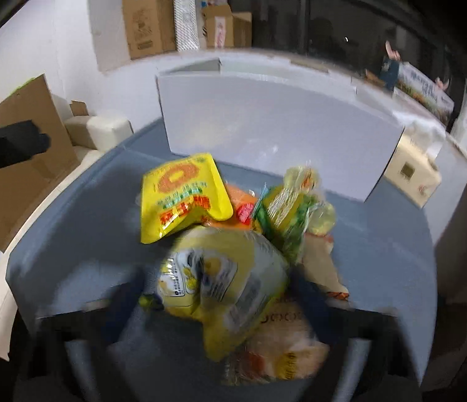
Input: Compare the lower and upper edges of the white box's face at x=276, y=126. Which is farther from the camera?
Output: lower
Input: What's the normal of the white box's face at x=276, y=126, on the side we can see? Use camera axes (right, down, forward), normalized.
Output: [-0.32, 0.71, -0.63]
